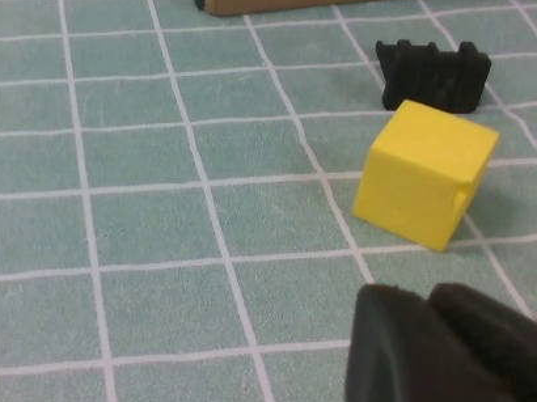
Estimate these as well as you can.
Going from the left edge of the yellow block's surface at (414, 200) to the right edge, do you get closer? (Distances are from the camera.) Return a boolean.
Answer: True
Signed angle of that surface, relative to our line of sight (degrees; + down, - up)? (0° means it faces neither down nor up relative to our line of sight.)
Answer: 38
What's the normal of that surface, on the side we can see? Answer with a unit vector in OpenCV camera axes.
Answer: [-0.46, 0.57, -0.68]
